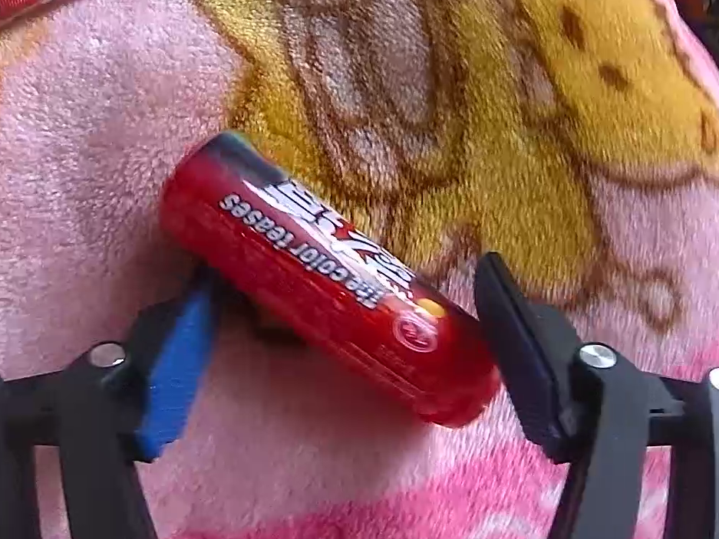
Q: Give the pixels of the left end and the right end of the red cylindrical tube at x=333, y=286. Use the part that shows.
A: x=180, y=163 and x=493, y=395
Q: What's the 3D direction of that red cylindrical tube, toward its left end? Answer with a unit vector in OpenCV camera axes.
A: [-0.79, -0.60, -0.12]
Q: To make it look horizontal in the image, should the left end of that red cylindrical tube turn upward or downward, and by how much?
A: Turn it downward by 37 degrees.
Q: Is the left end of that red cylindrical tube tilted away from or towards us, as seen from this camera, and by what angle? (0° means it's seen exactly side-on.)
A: Towards us by 7 degrees.
